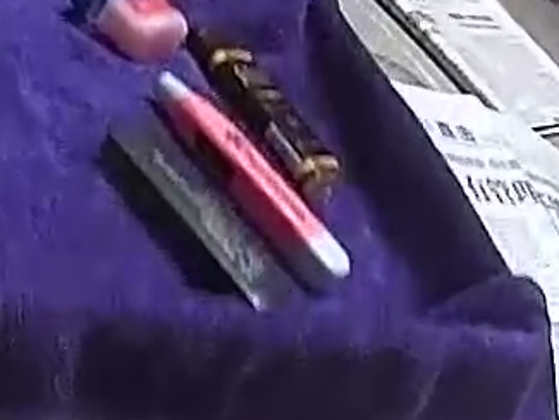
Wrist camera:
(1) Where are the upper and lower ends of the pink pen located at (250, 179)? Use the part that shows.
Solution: (157, 76) and (338, 285)
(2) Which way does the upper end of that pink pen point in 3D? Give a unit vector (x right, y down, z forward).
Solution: (-0.65, -0.73, 0.23)
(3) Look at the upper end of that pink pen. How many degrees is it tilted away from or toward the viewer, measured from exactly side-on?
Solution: away from the viewer by 16 deg
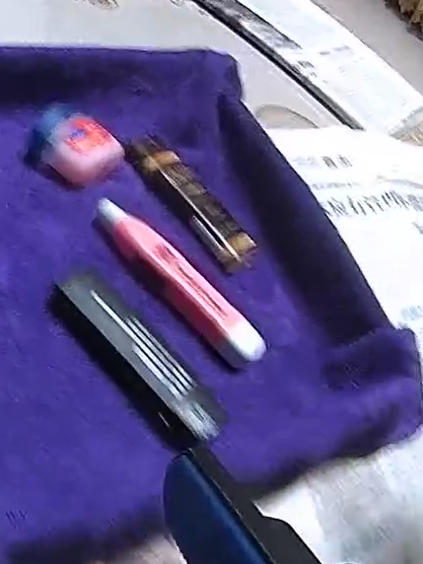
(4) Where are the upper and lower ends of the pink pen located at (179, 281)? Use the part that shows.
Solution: (98, 202) and (256, 362)
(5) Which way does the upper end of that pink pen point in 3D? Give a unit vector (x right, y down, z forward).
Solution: (-0.72, -0.69, 0.10)
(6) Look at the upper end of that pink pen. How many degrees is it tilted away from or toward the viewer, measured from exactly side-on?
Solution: away from the viewer by 8 deg
